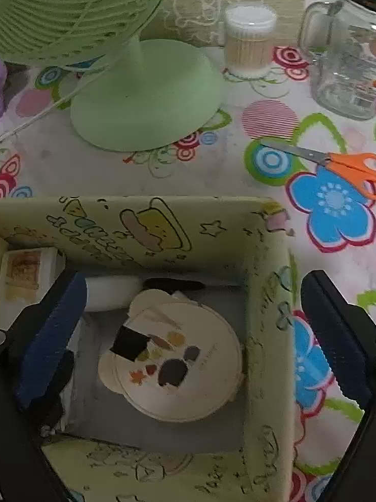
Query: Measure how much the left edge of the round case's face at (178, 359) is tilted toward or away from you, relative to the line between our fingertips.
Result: away by 3°
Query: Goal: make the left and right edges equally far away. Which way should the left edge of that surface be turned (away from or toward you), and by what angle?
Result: turn it toward me by 6°
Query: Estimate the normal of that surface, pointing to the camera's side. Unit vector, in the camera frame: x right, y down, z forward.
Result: [-0.07, -0.34, -0.94]
